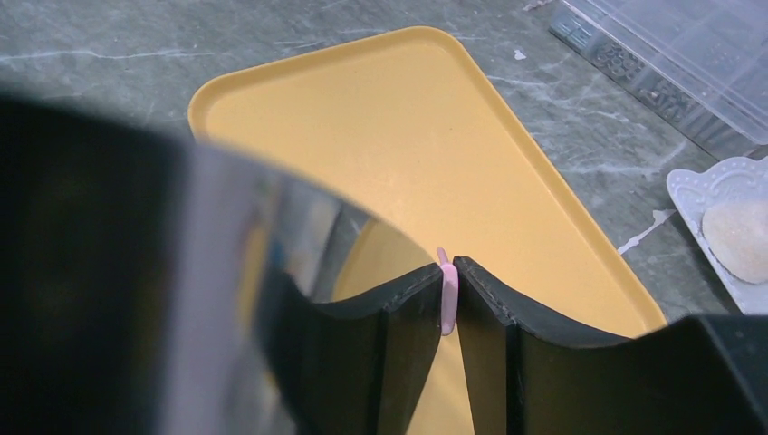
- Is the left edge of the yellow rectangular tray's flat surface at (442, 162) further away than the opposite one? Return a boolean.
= False
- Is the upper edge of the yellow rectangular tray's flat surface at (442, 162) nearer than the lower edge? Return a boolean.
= False
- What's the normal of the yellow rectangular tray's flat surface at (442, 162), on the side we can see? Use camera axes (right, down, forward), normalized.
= x=0.08, y=-0.44, z=-0.90
